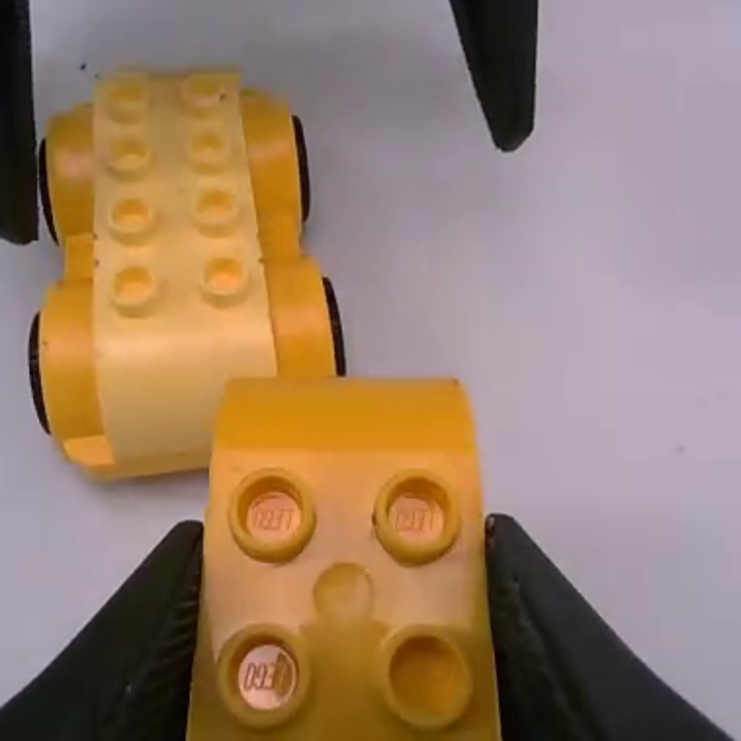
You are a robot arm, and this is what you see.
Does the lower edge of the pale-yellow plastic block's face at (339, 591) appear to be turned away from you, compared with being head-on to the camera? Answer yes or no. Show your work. Normal (right, down, forward): x=0.05, y=-0.41, z=-0.91
Result: no
